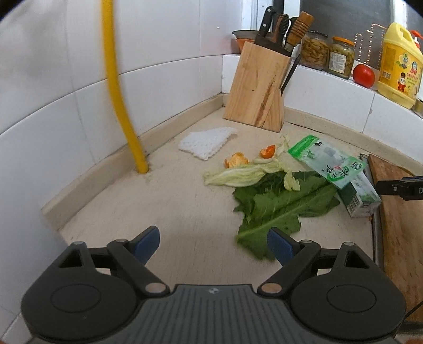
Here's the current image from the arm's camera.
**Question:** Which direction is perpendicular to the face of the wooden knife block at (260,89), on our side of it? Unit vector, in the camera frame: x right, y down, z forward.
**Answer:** [-0.45, 0.55, -0.70]

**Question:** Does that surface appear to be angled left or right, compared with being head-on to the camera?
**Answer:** Left

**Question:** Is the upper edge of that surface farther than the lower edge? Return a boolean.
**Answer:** False

